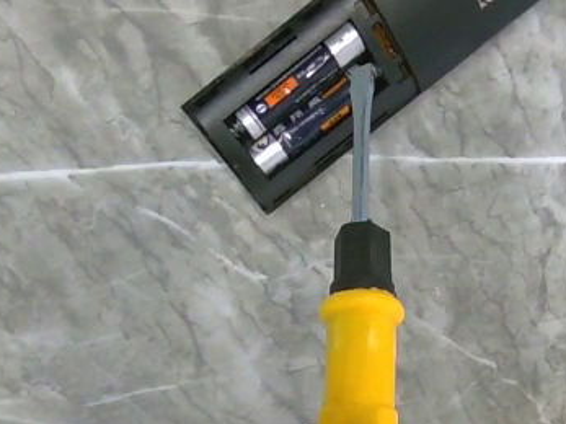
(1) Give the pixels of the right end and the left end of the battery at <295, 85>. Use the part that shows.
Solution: <357, 32> and <236, 137>
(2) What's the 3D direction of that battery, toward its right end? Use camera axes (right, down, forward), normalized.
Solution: (0.76, -0.65, -0.01)
